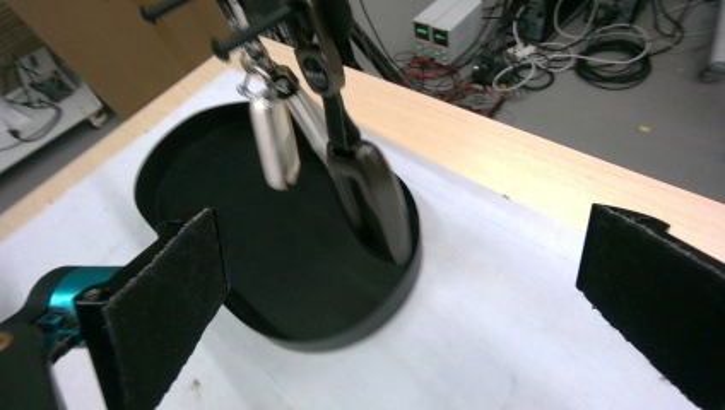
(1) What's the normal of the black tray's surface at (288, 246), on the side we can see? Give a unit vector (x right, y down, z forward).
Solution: [-0.23, -0.56, -0.80]
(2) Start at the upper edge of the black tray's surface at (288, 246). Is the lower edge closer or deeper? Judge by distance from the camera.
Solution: Closer.
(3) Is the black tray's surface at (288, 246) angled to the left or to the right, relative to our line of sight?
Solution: Left.
